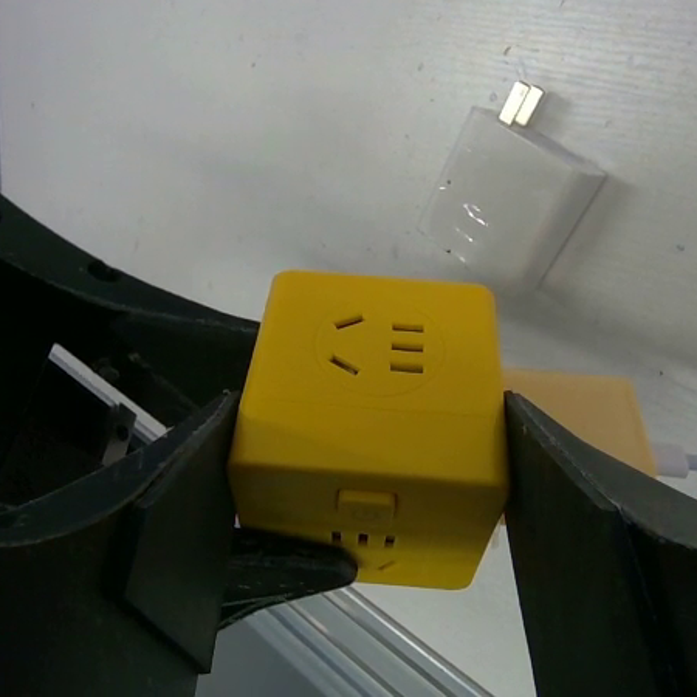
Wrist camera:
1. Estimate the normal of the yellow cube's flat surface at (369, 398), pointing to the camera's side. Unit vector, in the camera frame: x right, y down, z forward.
[0.01, -0.63, -0.78]
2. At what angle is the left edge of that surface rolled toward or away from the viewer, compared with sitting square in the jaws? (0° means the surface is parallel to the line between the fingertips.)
Toward the viewer by 3°.
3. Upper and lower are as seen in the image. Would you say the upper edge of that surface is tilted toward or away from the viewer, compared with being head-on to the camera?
Away from the viewer.
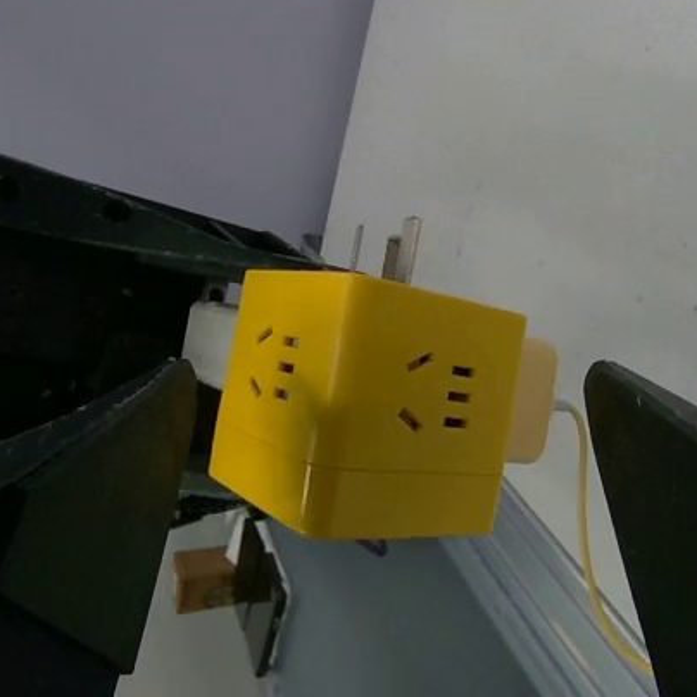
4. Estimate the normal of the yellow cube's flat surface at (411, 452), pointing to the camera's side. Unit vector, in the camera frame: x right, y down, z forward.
[0.47, 0.10, -0.88]
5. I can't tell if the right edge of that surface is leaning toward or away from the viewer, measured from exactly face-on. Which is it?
Away from the viewer.
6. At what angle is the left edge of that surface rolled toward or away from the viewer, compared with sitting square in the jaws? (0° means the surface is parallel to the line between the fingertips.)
Toward the viewer by 32°.
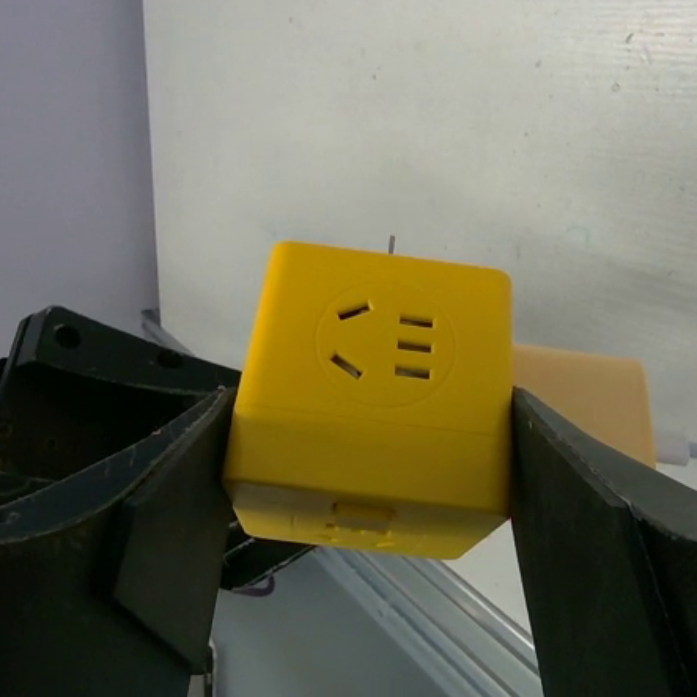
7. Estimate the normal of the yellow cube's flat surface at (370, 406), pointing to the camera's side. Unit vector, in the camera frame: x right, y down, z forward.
[0.04, -0.40, -0.92]
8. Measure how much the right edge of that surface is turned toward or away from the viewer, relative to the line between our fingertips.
Away from the viewer by 5°.
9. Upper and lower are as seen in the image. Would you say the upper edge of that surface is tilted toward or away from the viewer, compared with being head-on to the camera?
Away from the viewer.
